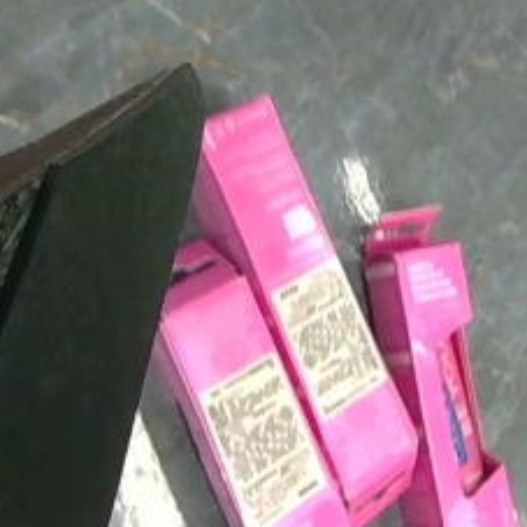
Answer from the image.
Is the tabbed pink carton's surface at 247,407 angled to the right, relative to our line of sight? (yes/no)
yes
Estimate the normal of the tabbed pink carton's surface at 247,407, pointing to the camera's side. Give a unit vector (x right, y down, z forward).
x=0.41, y=-0.10, z=-0.91
